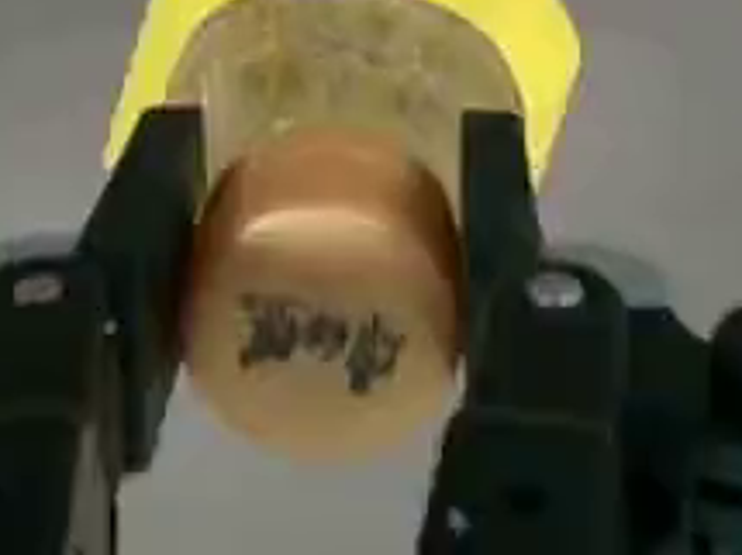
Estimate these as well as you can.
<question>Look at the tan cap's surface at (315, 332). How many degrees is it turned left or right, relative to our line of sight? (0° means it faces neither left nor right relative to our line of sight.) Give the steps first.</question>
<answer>Normal (right, down, forward): (-0.02, 0.43, -0.90)
Result: Left by 4 deg</answer>
